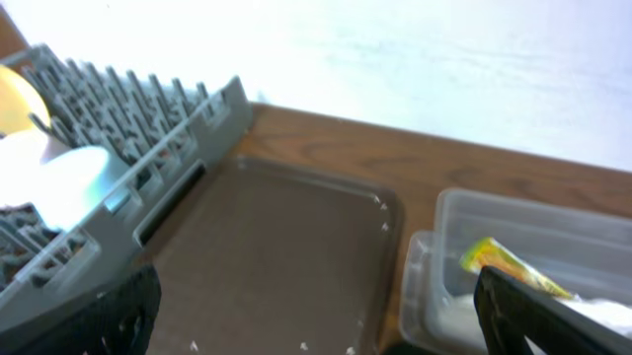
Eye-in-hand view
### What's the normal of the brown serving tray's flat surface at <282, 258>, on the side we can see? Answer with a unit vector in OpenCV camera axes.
[-0.03, -0.70, -0.72]

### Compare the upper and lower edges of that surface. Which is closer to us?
The lower edge.

